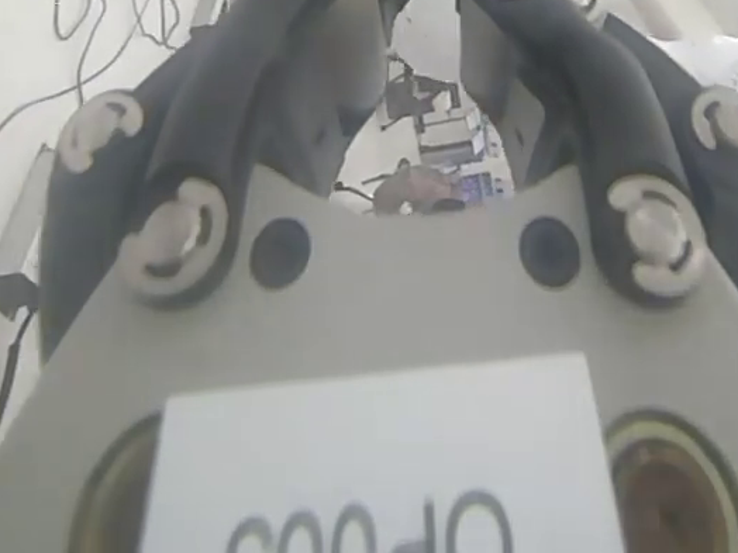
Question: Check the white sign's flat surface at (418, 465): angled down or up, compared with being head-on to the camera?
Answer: up

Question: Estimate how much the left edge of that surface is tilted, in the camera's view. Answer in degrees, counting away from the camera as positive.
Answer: 1

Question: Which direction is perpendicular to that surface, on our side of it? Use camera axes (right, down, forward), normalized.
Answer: x=-0.06, y=-0.41, z=-0.91

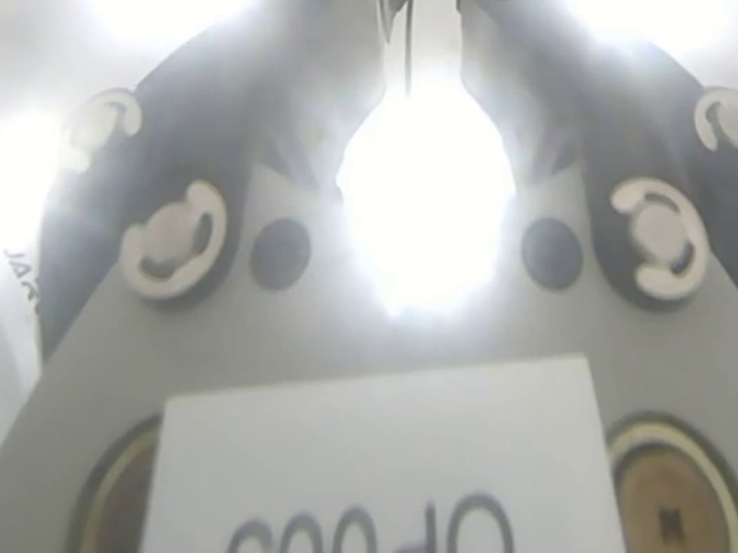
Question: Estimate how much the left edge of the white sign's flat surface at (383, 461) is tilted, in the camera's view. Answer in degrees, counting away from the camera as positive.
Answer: 4

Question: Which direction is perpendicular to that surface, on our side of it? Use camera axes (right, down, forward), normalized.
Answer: x=-0.09, y=-0.24, z=-0.97

